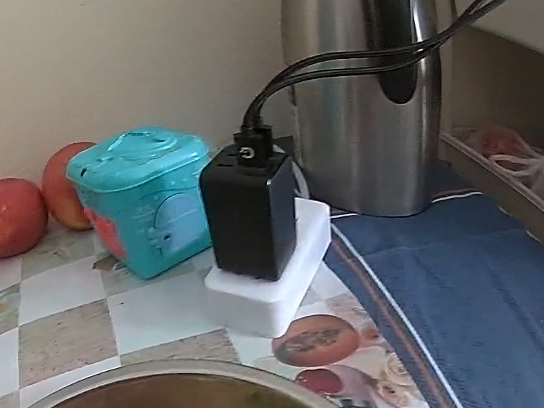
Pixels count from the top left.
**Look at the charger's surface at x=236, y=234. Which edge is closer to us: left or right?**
The right edge.

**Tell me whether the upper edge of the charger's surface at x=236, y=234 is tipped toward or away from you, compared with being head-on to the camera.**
Toward me.

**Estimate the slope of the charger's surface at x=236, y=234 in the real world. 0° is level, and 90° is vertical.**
89°.

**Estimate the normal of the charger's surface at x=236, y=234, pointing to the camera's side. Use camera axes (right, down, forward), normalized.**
(-0.29, 0.51, -0.81)

